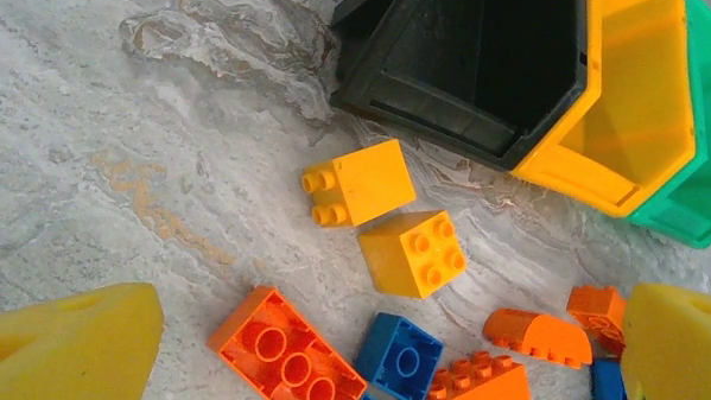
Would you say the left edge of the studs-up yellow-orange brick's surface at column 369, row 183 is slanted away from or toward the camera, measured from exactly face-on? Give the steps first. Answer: Normal (right, down, forward): (0.52, -0.07, -0.85)
Result: Toward.
